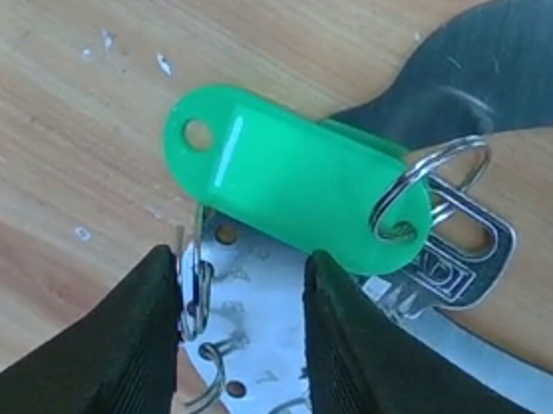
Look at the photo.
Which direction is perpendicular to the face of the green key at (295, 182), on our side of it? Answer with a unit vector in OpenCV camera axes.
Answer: x=-0.24, y=0.35, z=-0.90
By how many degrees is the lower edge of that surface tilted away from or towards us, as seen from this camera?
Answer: 20 degrees away from us
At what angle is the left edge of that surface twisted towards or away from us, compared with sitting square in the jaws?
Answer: 15 degrees away from us
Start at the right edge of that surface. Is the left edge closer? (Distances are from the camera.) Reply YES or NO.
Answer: NO
